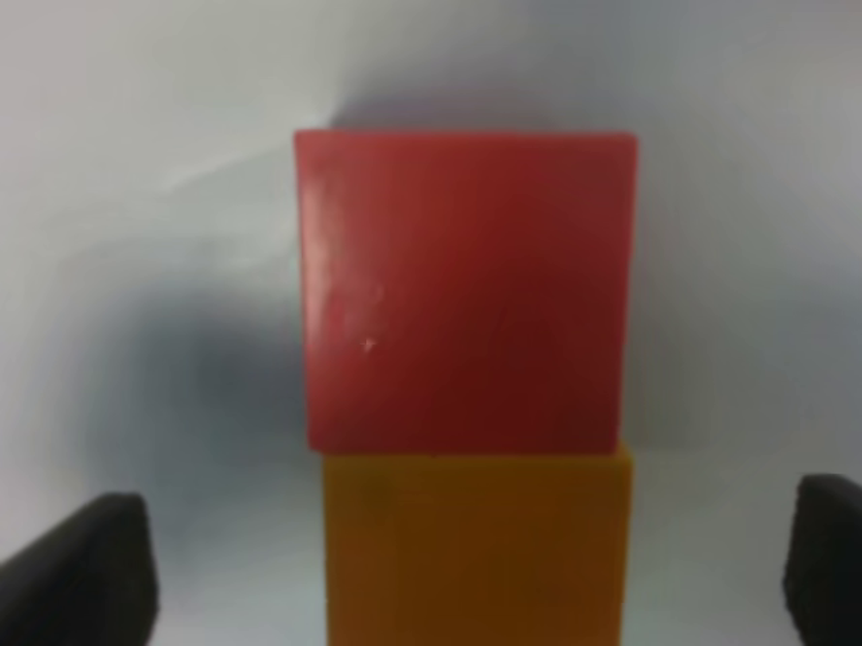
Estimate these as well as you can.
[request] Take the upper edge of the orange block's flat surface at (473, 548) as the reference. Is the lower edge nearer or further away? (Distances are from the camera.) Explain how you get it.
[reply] Normal (right, down, forward): [0.01, 0.22, -0.98]
Result: further away
